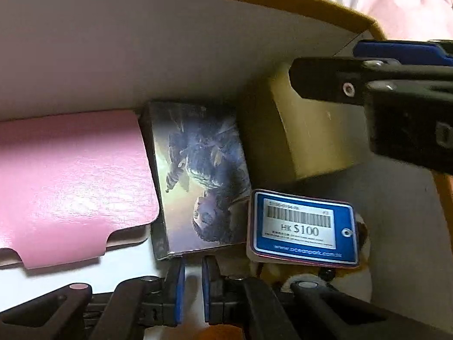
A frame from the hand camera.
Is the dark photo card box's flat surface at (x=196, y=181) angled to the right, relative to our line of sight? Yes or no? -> yes
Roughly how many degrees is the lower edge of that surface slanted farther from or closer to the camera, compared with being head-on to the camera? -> closer by 20°
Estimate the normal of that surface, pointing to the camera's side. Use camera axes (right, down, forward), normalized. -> x=0.46, y=-0.35, z=-0.82
